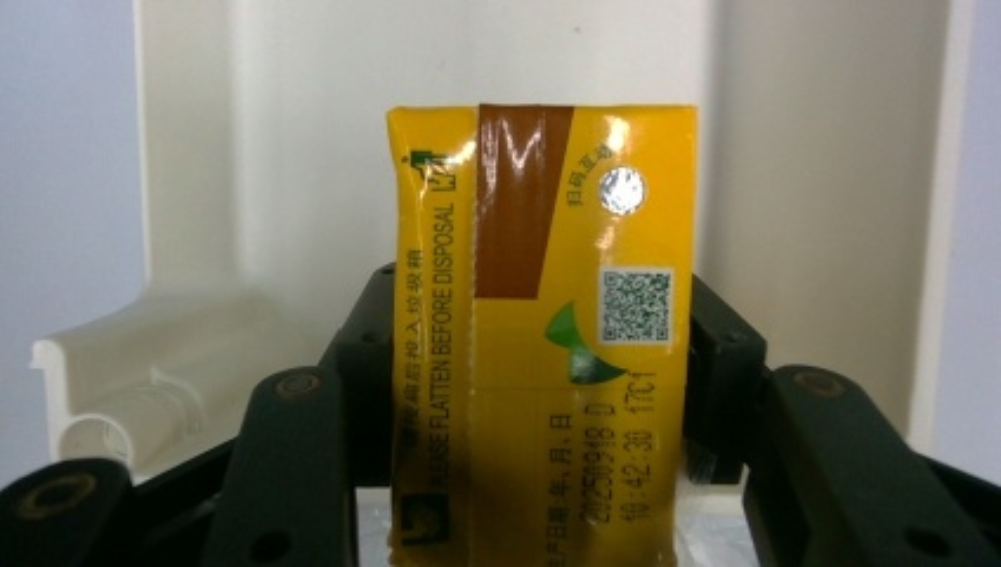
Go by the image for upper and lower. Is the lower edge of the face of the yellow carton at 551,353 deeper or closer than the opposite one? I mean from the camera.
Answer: deeper
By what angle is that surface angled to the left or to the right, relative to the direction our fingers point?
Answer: 0 degrees
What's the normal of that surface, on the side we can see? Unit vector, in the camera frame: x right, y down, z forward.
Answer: (0.01, 0.12, -0.99)
